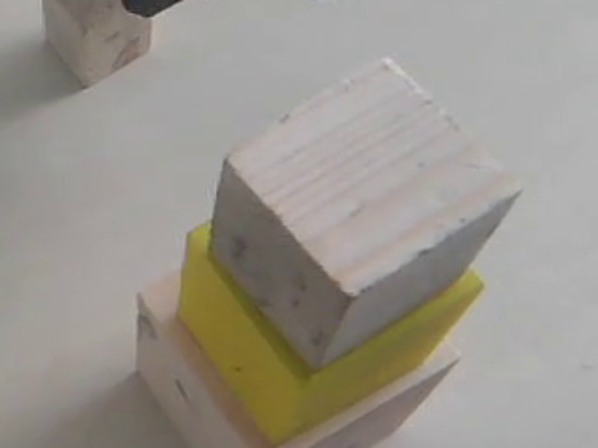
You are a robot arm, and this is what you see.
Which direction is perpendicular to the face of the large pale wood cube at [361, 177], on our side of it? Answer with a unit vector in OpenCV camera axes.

(0.14, -0.51, -0.85)

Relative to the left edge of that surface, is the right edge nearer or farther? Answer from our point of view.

Farther.

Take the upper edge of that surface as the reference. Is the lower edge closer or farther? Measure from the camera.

Closer.

